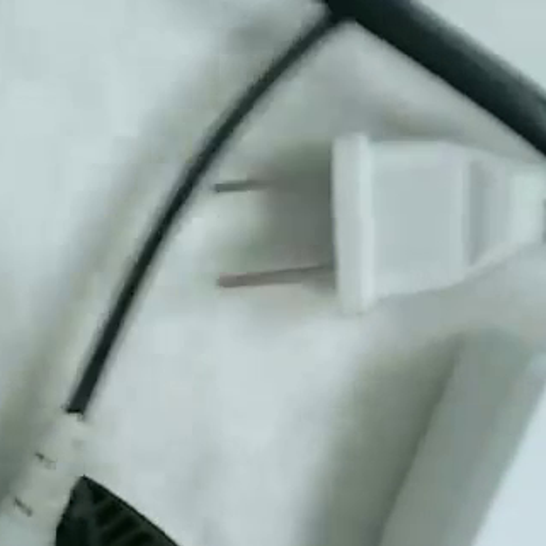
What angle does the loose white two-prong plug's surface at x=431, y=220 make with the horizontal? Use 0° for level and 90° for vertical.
5°.
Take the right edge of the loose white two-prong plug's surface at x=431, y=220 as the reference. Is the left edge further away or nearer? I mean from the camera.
Nearer.
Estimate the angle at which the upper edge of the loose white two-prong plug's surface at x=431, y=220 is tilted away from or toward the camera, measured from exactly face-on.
Away by 3°.
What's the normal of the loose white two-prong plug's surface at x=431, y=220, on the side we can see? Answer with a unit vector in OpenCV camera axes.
x=0.18, y=-0.01, z=-0.98
